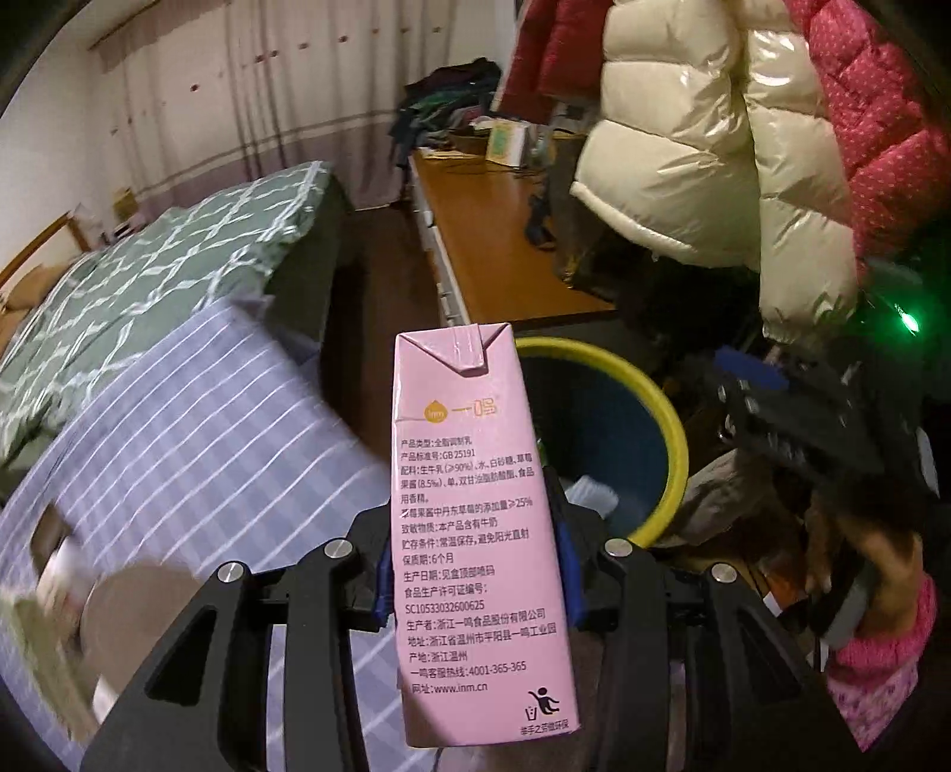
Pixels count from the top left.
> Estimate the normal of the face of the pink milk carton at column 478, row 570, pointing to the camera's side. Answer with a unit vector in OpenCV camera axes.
x=-0.01, y=-0.59, z=-0.81
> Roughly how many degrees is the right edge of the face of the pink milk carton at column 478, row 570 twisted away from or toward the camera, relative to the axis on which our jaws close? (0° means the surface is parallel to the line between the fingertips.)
Toward the camera by 2°
